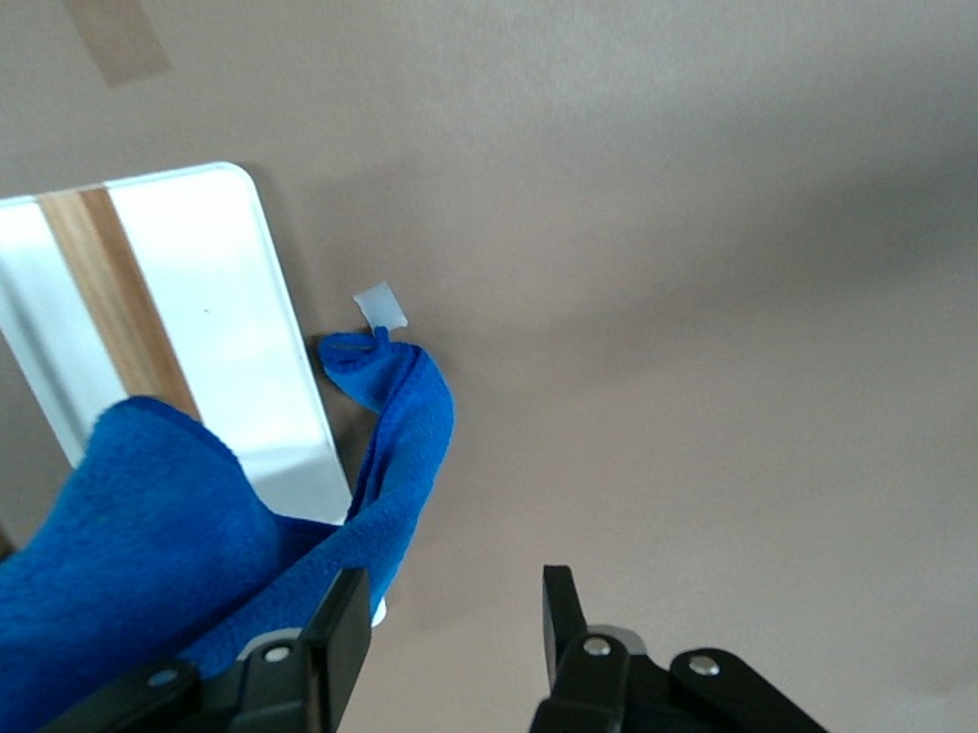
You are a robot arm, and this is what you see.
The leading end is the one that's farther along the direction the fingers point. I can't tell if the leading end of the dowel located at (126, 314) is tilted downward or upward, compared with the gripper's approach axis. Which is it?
Down
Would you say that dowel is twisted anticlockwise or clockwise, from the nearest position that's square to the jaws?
Anticlockwise
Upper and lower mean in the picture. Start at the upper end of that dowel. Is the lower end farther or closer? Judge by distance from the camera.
Farther
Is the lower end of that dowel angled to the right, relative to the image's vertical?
Yes
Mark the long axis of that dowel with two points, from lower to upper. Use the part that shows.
(178, 425) and (67, 190)
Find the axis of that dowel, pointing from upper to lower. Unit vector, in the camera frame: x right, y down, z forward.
x=0.18, y=0.89, z=0.42
